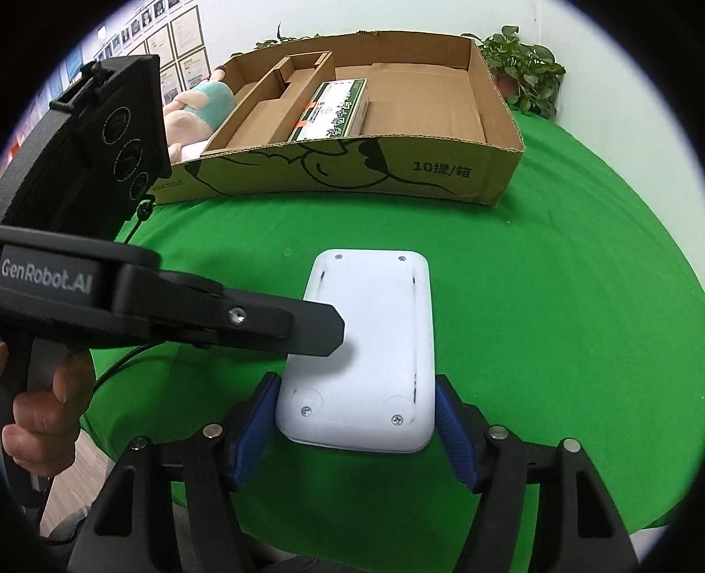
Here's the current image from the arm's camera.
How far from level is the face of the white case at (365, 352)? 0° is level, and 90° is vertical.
1°
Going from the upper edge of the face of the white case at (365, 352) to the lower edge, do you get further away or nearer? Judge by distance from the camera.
nearer
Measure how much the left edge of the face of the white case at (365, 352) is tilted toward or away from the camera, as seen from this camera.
away by 3°
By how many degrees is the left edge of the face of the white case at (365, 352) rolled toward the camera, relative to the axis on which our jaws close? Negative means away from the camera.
-5
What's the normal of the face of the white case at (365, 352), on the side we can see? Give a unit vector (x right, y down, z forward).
x=-0.09, y=-0.59, z=-0.80
